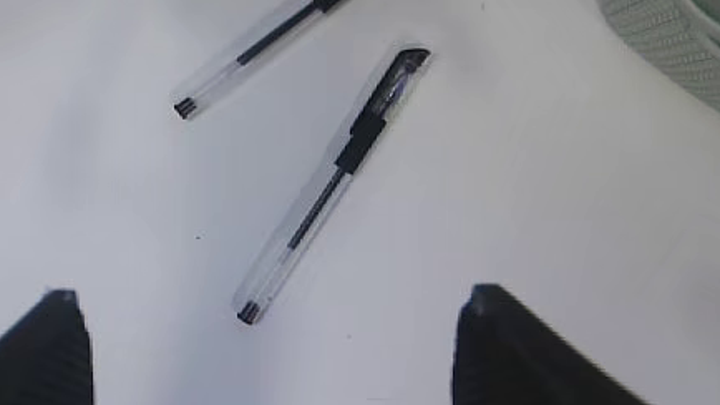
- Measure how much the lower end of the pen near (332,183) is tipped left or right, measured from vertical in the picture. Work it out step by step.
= Ends: lower (241,320); upper (423,47)
Result: 34 degrees left.
